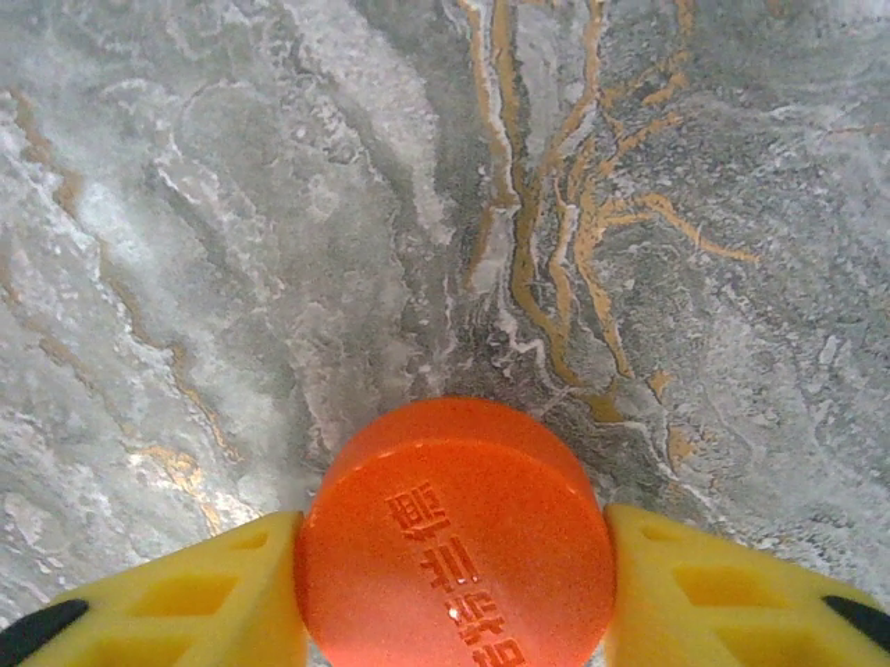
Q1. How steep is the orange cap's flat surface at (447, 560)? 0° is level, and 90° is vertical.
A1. 1°

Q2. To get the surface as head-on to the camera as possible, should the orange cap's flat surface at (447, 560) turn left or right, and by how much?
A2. turn it right by 3°

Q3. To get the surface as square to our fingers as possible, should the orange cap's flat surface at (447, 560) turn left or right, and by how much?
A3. turn it right by 3°

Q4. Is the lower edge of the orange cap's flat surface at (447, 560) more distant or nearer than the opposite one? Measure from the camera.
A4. more distant

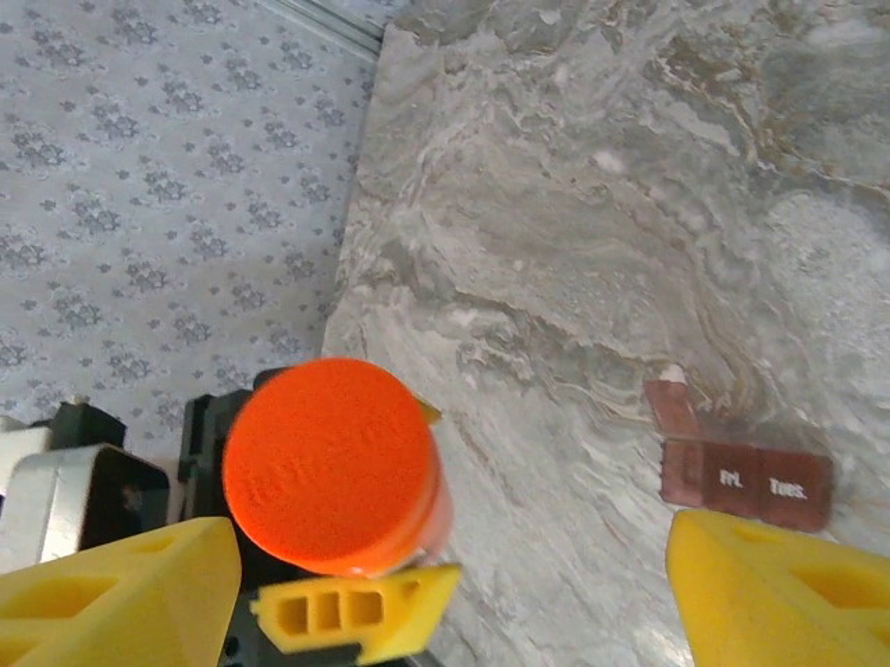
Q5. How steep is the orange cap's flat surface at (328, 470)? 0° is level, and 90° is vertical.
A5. 49°

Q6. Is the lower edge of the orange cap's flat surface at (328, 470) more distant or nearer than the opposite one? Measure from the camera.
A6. nearer

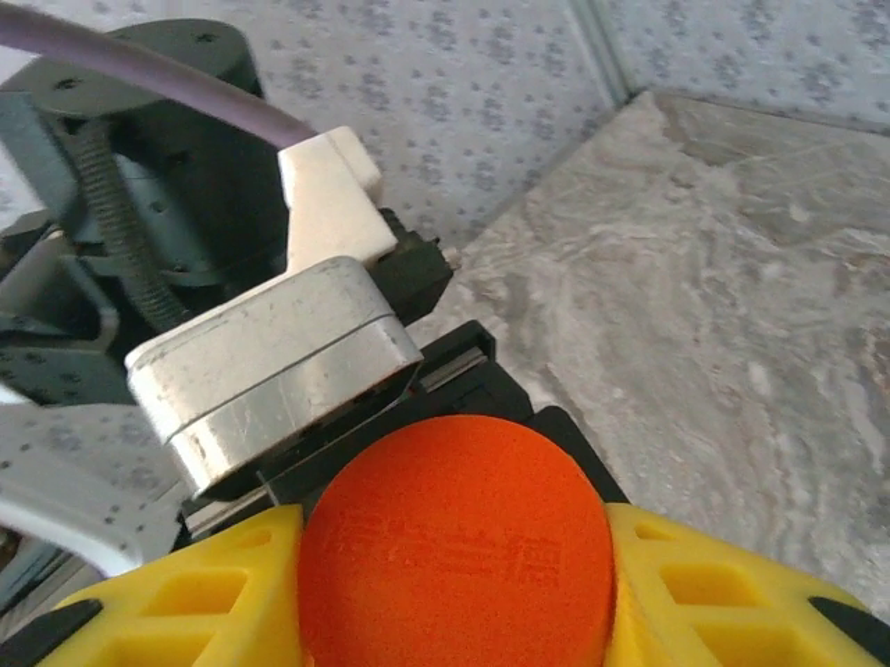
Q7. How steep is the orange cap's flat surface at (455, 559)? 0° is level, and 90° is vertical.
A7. 30°

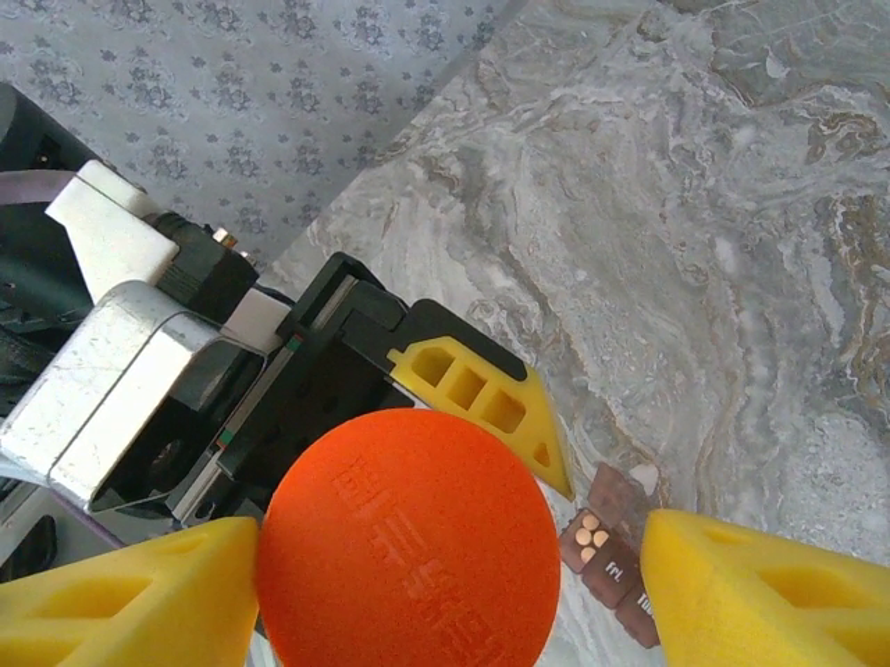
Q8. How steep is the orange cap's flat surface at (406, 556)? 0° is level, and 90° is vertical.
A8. 31°

